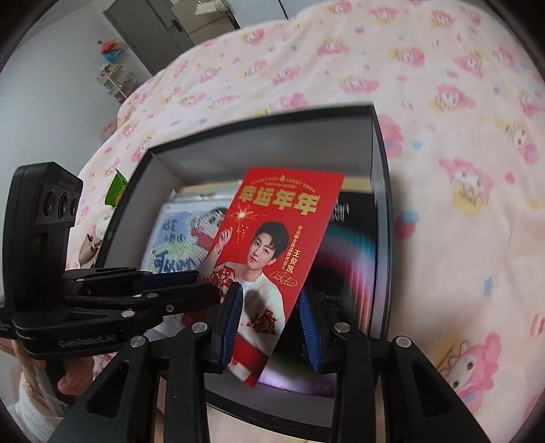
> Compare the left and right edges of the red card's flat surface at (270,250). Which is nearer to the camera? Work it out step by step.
Normal (right, down, forward): (-0.52, -0.34, -0.78)
Result: right
